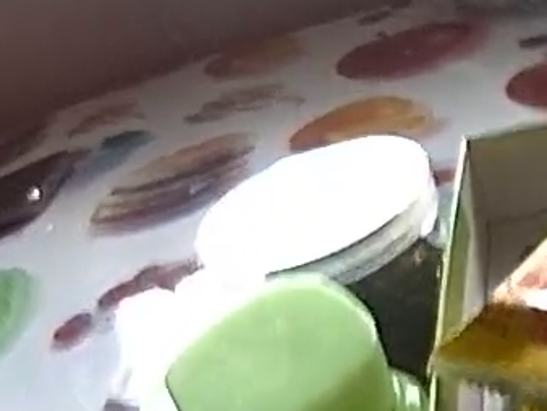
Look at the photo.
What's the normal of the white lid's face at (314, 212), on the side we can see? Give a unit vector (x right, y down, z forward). [-0.35, -0.84, -0.41]
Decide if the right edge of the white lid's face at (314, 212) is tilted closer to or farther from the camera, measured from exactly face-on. Closer
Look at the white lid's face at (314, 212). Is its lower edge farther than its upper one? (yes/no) No
